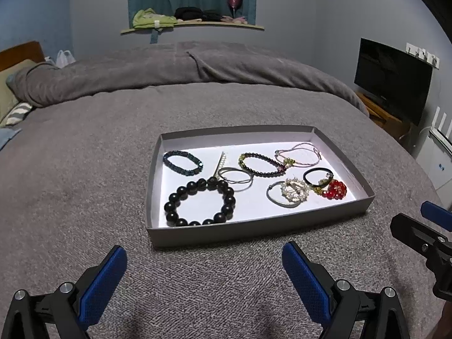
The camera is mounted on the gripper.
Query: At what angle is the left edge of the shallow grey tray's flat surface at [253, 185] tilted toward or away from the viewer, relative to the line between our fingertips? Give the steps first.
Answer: Normal (right, down, forward): x=0.03, y=-0.77, z=-0.63
Line between the fingertips: x=0.99, y=0.01, z=0.12
Result: 3° away
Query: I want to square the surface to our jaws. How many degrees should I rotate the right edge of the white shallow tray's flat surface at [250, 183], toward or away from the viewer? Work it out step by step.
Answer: Normal (right, down, forward): x=0.03, y=-0.77, z=-0.63
Line between the fingertips: x=0.99, y=0.01, z=0.12
Result: turn it 3° away from the viewer
